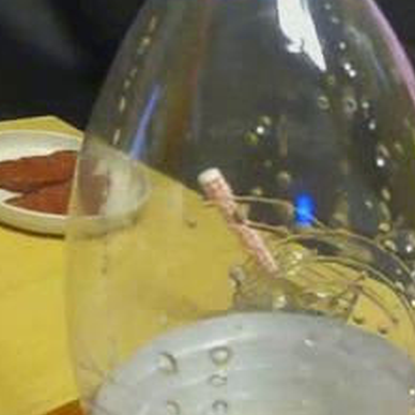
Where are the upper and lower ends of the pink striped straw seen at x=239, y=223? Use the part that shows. x=202, y=171 and x=275, y=274
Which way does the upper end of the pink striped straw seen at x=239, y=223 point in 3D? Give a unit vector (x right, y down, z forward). x=-0.52, y=-0.85, z=-0.07
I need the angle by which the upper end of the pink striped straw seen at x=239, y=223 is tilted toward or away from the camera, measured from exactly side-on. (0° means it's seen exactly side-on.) toward the camera by 7°
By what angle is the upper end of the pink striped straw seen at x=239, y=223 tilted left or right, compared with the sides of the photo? left by 35°
